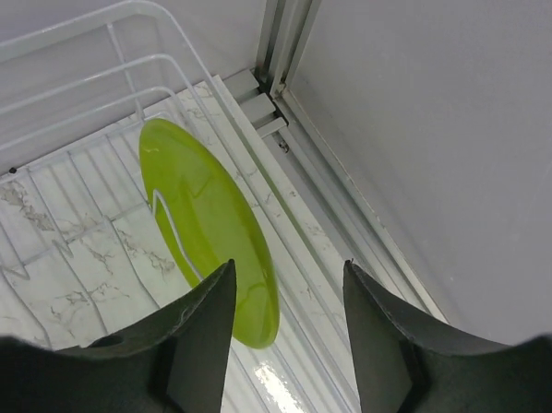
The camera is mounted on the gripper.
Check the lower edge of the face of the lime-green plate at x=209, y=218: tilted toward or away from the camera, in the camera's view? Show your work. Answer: Normal (right, down, forward): (-0.72, 0.36, -0.59)
Result: away from the camera
